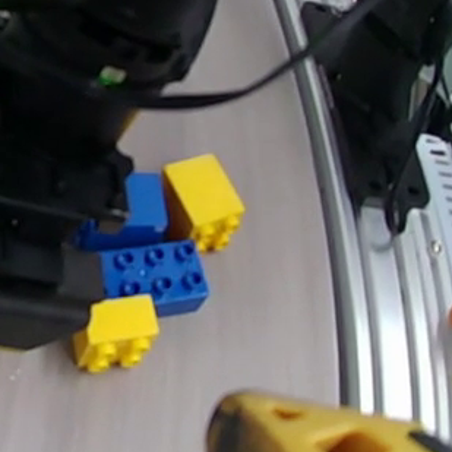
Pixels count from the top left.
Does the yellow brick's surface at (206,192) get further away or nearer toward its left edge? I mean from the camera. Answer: nearer
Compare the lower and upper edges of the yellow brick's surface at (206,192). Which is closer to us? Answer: the lower edge
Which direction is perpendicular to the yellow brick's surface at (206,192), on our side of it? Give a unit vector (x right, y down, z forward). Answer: x=0.30, y=-0.52, z=-0.80
